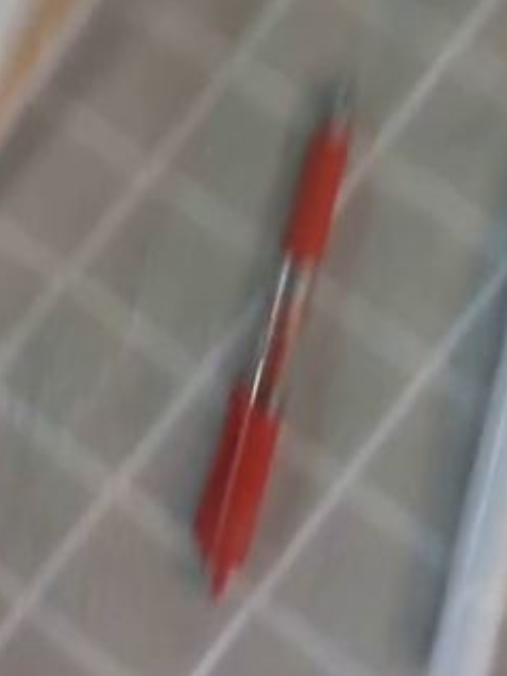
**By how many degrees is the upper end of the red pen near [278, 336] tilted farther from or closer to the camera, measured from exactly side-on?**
farther by 6°

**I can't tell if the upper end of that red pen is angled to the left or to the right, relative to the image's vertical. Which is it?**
right

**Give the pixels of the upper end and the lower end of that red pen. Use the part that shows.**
[351, 81] and [205, 595]

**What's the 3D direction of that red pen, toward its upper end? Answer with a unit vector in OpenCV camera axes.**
(0.27, -0.96, 0.10)

